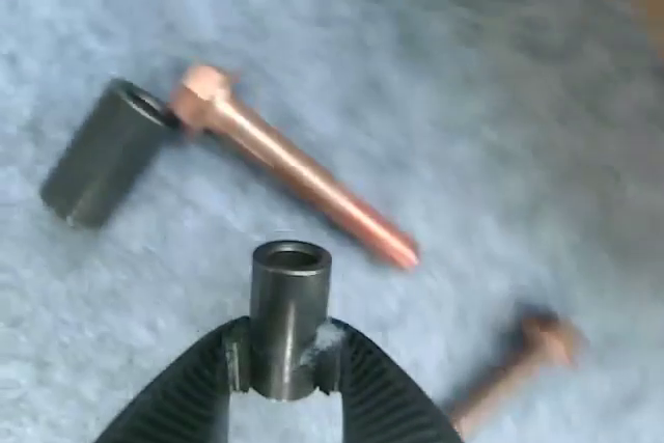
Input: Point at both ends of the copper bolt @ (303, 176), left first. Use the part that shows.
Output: (181, 80) and (416, 264)
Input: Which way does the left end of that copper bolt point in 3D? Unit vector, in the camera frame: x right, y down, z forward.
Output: x=-0.78, y=-0.61, z=-0.16
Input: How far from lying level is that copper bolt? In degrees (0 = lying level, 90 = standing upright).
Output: 1 deg.
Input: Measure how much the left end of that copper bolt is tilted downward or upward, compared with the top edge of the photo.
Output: Up by 38 deg.
